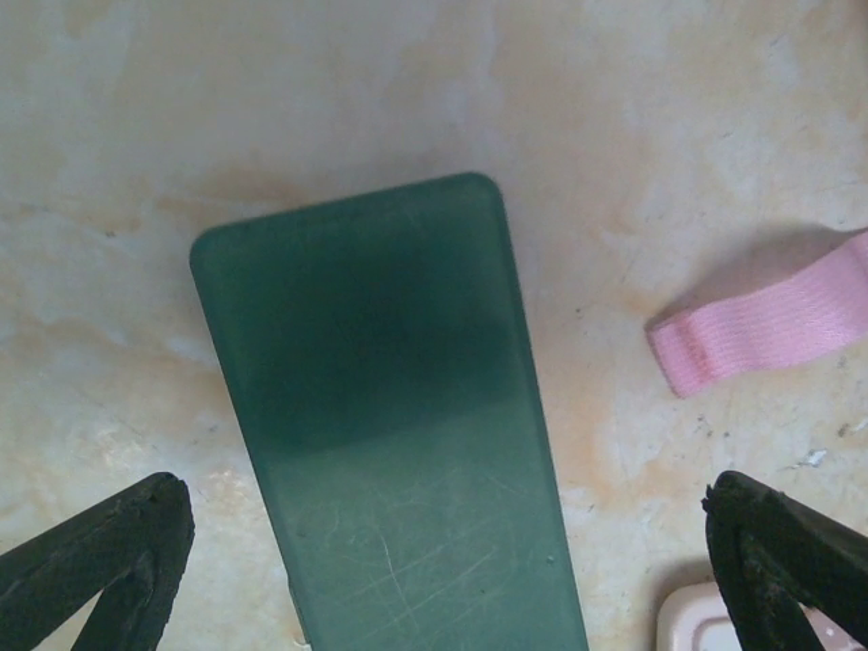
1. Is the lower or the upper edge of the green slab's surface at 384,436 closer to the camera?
upper
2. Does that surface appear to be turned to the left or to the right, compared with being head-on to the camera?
right
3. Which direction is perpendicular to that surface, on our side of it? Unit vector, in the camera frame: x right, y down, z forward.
x=0.25, y=0.13, z=-0.96
